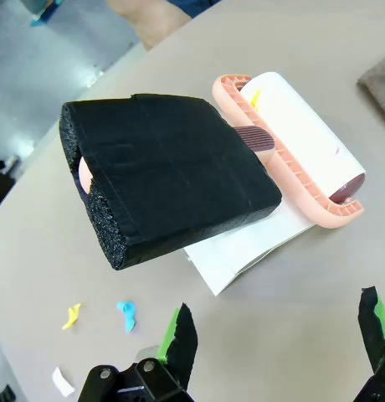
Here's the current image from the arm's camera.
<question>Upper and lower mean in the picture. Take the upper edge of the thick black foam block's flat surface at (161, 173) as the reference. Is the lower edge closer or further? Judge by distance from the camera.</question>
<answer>closer</answer>
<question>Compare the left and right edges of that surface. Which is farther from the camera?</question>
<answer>right</answer>
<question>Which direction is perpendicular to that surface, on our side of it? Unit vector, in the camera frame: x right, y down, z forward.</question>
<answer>x=0.38, y=-0.55, z=-0.74</answer>
